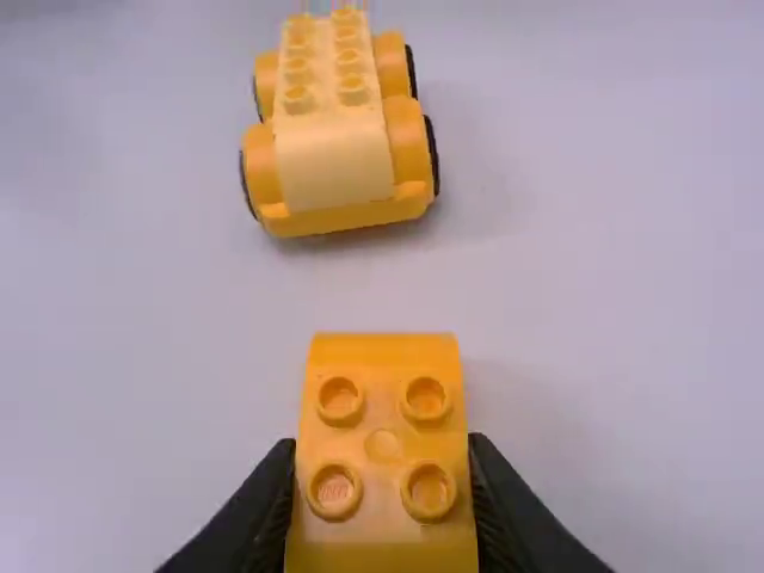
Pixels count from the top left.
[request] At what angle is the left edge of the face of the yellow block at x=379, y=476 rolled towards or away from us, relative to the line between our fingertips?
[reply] away from us by 2°
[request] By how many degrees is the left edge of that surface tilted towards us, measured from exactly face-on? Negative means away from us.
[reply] -3
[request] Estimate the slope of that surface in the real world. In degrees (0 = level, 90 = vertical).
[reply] 5°
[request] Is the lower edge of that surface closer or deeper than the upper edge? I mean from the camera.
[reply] closer
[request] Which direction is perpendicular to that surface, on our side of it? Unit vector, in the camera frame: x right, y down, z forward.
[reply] x=-0.05, y=-0.55, z=-0.84
